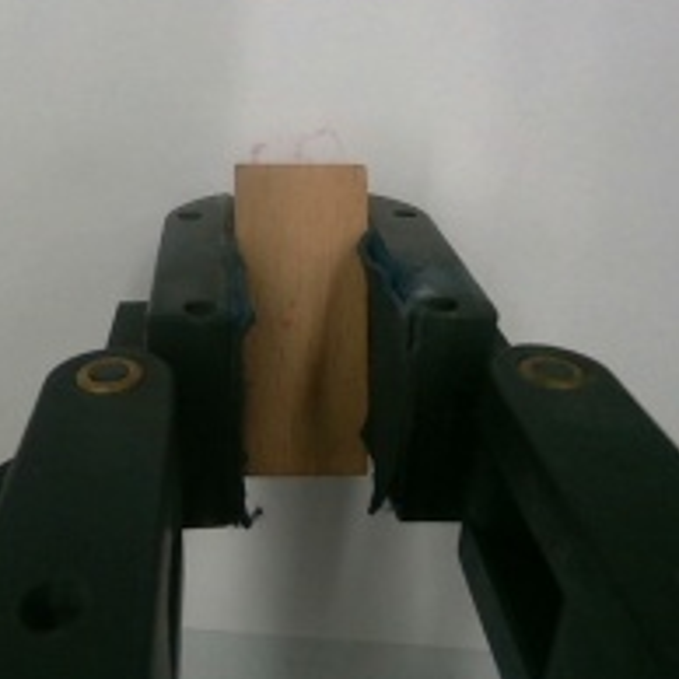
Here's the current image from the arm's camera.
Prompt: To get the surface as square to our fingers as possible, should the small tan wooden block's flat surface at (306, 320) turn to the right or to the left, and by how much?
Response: 0 degrees

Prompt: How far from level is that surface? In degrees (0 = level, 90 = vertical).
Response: 5 degrees

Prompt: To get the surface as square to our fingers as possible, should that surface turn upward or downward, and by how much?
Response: turn it 13 degrees downward

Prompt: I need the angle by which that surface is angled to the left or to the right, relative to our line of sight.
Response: 4 degrees to the right

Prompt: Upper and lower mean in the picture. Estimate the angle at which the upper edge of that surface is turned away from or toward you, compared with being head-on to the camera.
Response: 5 degrees toward me

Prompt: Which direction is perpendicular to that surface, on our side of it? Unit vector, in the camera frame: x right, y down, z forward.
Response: x=0.11, y=0.12, z=-0.99

